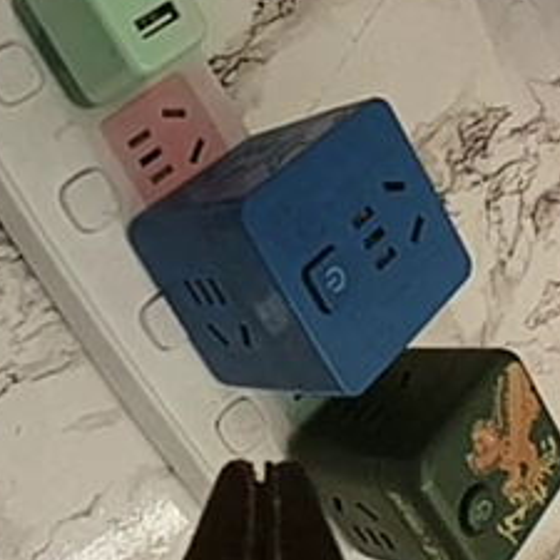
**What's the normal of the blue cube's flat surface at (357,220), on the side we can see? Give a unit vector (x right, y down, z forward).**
(0.58, -0.05, -0.81)

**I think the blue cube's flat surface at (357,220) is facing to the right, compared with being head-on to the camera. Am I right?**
yes

